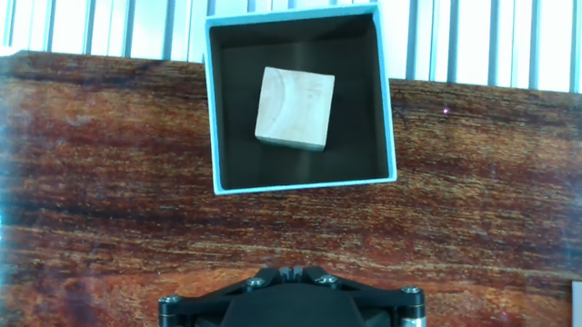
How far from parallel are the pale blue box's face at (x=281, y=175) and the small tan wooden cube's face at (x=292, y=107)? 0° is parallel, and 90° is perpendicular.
2 degrees

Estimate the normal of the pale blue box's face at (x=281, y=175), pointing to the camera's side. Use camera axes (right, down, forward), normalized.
[-0.01, -0.05, -1.00]

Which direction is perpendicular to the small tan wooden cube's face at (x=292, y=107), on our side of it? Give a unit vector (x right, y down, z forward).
[-0.03, -0.08, -1.00]

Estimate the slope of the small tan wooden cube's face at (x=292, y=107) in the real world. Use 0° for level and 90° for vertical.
1 degree

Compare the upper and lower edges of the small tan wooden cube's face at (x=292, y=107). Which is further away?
the upper edge

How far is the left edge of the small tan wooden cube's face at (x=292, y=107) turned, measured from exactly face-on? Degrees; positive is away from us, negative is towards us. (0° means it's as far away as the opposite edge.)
1

